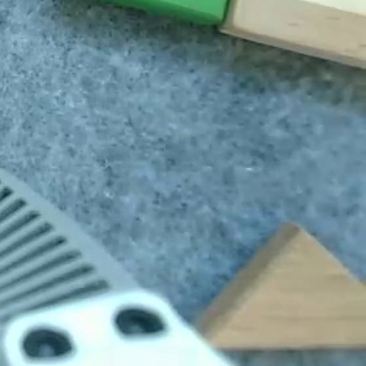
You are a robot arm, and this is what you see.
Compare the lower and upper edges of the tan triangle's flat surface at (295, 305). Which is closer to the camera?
Upper.
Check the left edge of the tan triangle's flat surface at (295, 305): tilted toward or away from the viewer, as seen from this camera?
Toward.
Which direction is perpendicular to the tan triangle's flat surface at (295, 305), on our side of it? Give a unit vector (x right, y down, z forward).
(0.34, 0.09, -0.94)
